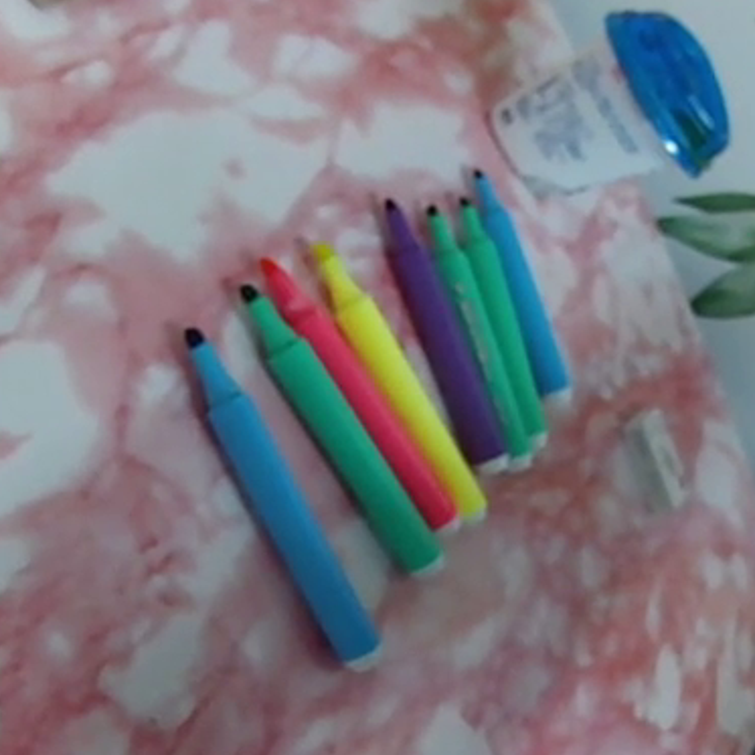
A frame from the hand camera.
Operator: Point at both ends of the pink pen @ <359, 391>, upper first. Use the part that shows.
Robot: <265, 257> and <453, 526>
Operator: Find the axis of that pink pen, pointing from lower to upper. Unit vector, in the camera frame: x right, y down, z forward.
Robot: (-0.55, -0.80, -0.23)
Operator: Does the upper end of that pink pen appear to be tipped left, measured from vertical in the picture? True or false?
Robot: true
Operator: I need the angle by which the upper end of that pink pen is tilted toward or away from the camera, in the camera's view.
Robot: toward the camera by 14°
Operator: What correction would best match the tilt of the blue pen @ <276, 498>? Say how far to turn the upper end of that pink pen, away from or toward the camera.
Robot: turn it away from the camera by 8°
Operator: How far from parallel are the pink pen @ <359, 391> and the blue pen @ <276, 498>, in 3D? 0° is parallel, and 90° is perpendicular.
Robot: 12°
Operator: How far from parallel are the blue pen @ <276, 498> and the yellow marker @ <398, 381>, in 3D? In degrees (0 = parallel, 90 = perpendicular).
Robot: 5°
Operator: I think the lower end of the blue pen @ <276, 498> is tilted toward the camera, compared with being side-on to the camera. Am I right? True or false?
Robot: false
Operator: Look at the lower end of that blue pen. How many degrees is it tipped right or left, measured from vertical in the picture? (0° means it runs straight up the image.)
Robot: right by 28°
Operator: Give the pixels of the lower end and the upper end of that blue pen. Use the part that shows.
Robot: <367, 666> and <189, 329>
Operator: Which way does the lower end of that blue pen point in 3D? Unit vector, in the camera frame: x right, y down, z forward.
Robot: (0.44, 0.89, 0.08)
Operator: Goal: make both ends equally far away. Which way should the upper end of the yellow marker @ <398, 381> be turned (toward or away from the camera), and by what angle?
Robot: turn it away from the camera by 8°
